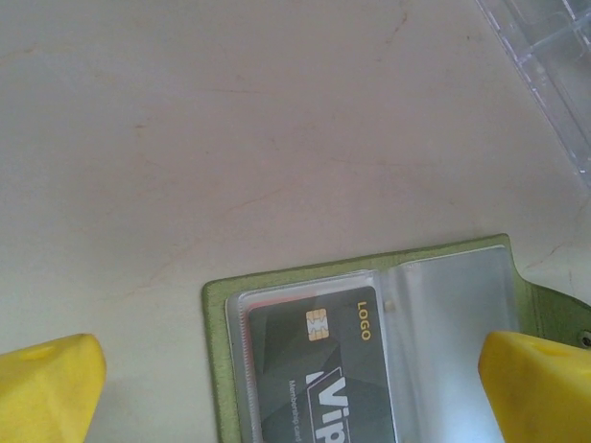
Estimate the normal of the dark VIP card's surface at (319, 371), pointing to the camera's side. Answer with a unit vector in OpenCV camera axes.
x=0.38, y=-0.09, z=-0.92

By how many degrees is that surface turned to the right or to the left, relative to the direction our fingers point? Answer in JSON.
{"direction": "right", "degrees": 25}

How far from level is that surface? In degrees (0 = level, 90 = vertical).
1°

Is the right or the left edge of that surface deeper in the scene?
the right edge

